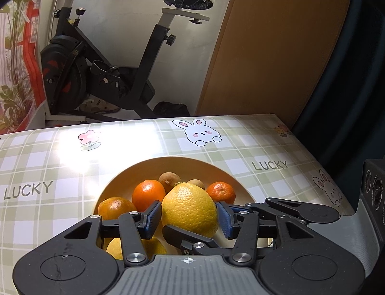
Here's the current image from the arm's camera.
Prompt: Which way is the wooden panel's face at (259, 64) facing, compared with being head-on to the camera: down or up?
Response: Down.

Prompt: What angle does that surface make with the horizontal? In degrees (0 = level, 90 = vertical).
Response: 89°.

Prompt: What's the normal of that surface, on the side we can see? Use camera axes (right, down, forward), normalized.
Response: [-0.11, 0.65, -0.76]

